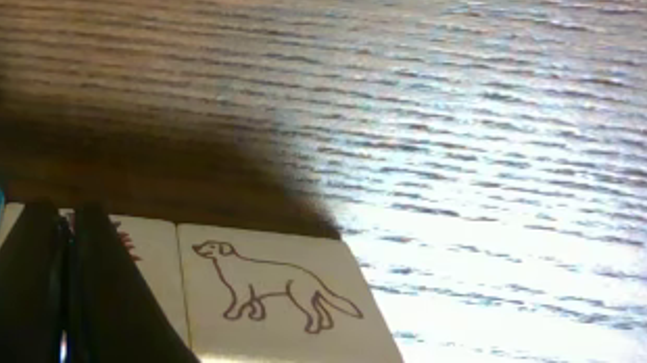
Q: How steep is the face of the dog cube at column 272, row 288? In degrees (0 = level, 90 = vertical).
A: 90 degrees
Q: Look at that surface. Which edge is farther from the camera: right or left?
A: Right
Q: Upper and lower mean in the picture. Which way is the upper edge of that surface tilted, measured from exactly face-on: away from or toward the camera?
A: Away
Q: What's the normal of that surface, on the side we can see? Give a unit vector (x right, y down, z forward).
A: [0.23, -0.84, -0.49]
